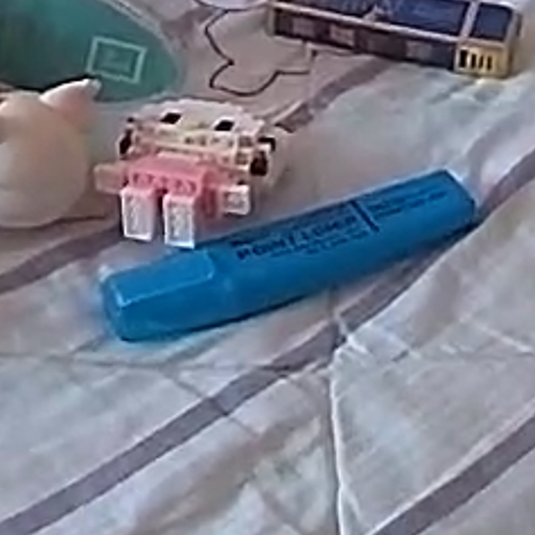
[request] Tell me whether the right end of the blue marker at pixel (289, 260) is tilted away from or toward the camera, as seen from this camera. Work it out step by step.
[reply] Ends: right (470, 192); left (104, 317)
Axis, left to right (right, down, forward): x=0.90, y=-0.32, z=0.29
Result: away
